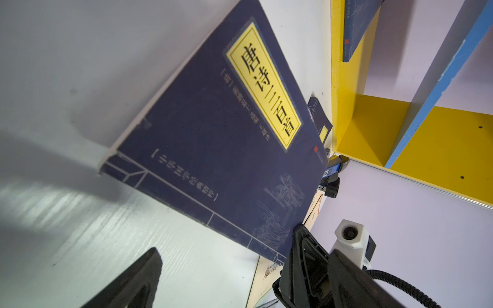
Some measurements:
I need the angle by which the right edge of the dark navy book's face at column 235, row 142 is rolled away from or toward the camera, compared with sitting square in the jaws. away from the camera by 44°
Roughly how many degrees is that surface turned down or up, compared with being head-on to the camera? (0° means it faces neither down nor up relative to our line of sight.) down by 8°
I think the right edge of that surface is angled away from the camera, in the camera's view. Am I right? yes
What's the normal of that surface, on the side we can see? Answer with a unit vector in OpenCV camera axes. (0.71, 0.15, -0.69)
